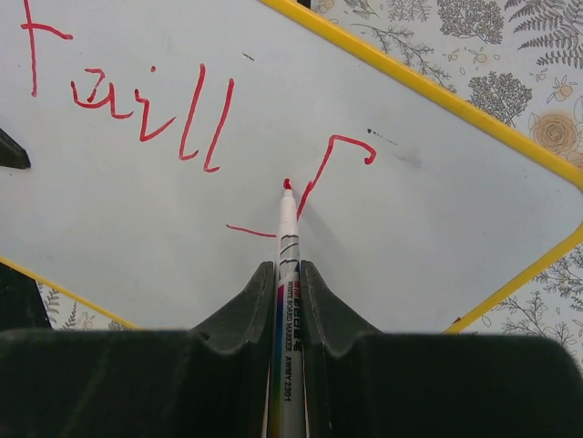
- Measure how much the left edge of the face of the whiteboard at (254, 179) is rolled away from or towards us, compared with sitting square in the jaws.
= away from us by 14°
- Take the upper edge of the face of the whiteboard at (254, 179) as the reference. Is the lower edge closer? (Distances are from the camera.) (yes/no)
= no
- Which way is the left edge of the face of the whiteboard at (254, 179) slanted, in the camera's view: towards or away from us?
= away from us
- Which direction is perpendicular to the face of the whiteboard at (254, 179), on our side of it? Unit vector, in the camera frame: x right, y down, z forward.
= (-0.25, 0.52, -0.82)
